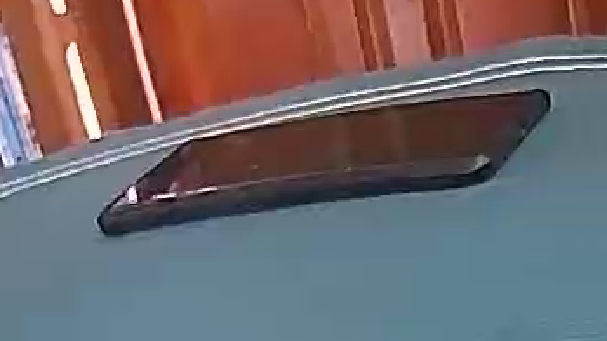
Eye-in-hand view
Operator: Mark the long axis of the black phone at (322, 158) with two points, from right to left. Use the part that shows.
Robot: (551, 130) and (96, 205)
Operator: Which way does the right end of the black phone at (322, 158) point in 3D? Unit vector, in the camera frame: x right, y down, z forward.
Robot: (0.88, -0.11, -0.47)
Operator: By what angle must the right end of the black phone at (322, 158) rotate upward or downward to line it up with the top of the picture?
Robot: turn it downward by 9 degrees
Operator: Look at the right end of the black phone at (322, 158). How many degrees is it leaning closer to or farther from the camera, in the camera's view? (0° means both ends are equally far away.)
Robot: closer to the camera by 28 degrees
